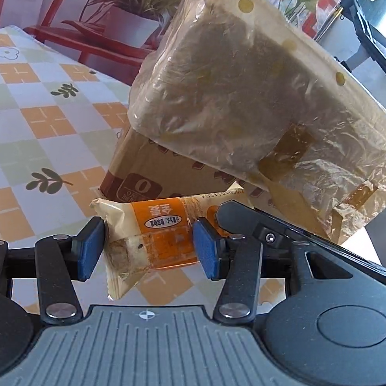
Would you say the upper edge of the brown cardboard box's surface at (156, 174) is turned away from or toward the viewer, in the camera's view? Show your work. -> Normal (right, down, forward): x=-0.05, y=0.69, z=-0.73
Result: Toward the viewer.
